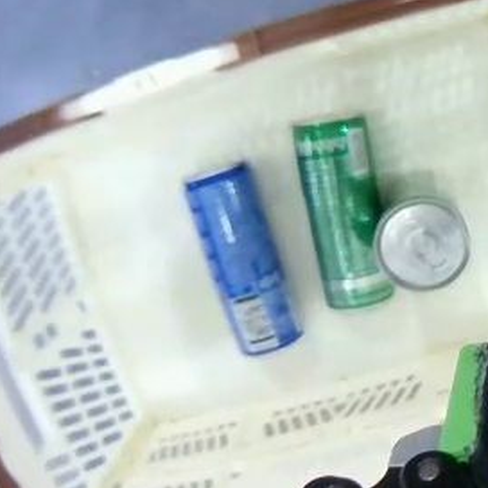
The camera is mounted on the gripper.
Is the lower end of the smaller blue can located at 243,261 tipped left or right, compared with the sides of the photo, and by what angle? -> 20 deg right
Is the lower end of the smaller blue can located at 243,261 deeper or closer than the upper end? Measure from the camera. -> deeper
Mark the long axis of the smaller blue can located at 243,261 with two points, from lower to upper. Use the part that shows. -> 277,349 and 212,171
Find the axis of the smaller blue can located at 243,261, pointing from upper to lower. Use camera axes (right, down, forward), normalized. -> (0.34, 0.93, 0.12)
